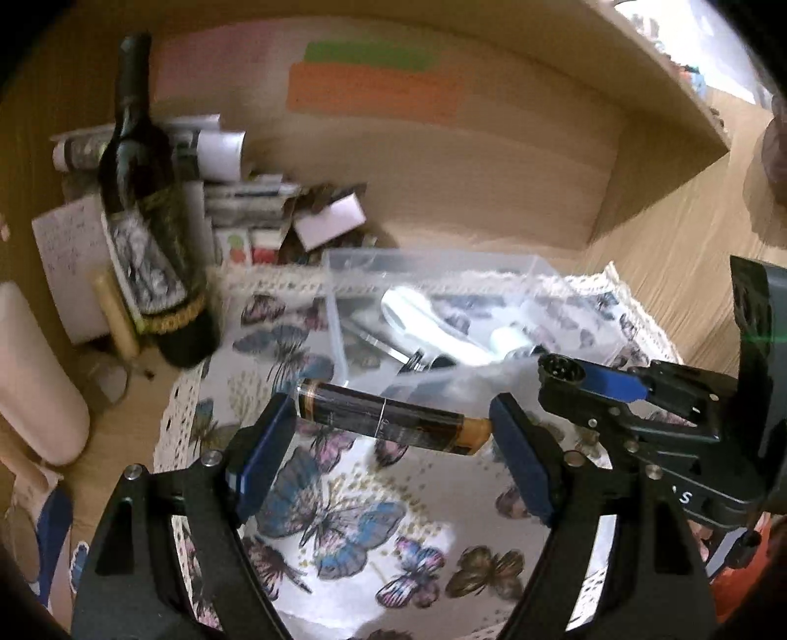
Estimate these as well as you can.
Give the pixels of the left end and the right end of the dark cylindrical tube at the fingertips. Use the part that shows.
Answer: (294, 393) and (489, 442)
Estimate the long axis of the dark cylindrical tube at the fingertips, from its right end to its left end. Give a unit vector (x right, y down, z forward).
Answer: (-0.96, -0.28, -0.05)
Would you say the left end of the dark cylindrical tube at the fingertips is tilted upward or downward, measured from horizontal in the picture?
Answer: up
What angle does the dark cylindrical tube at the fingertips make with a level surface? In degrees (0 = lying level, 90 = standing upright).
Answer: 7°
